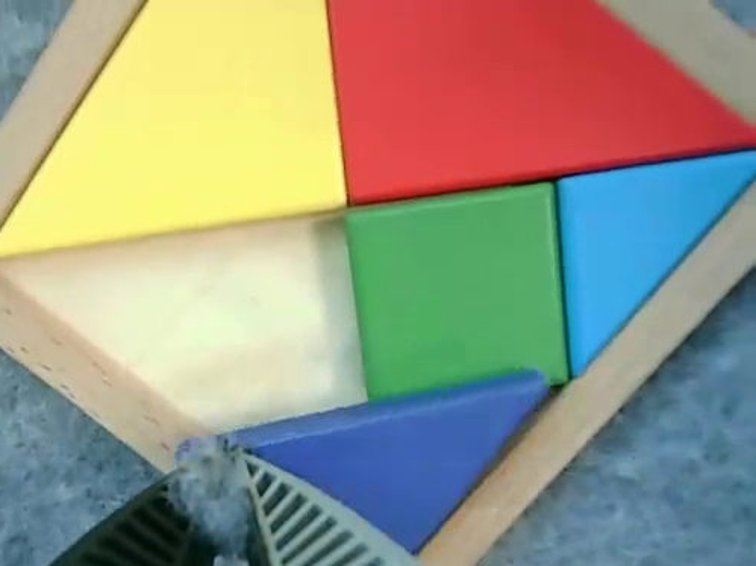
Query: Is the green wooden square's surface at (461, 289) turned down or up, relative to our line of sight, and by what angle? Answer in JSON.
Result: {"direction": "down", "degrees": 4}
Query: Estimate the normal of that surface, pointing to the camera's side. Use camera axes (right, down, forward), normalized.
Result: (0.01, 0.05, -1.00)
